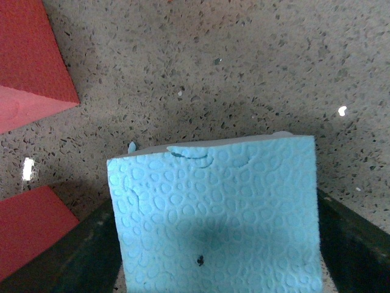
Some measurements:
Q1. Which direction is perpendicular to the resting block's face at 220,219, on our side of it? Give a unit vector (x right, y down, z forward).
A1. x=-0.02, y=0.03, z=-1.00

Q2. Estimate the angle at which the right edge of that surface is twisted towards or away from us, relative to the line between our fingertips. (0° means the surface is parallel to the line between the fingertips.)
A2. 2° towards

